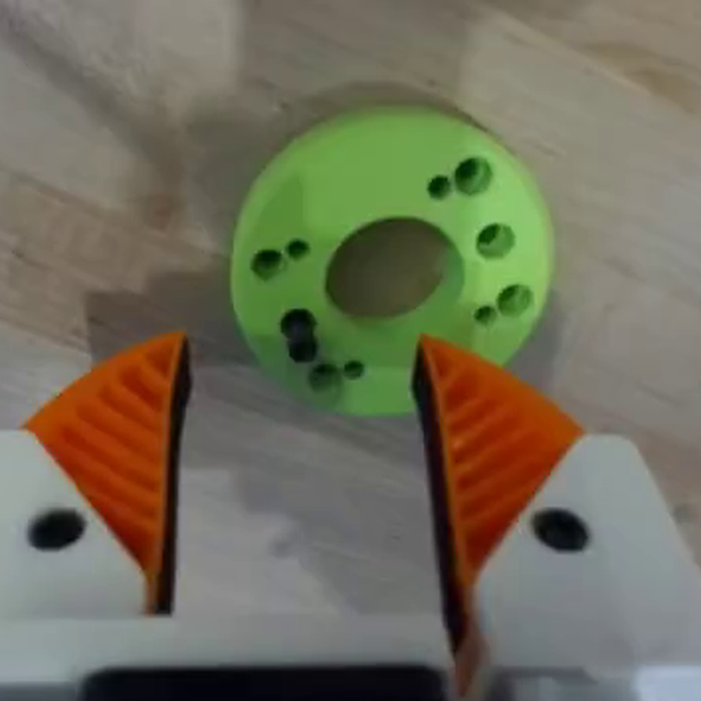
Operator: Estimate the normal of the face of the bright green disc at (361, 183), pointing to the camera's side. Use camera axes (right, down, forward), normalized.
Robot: x=0.13, y=0.43, z=-0.89
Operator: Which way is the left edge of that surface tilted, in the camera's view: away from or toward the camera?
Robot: Toward
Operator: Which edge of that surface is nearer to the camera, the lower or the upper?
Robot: Upper
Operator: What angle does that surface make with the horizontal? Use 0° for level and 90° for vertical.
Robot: 2°
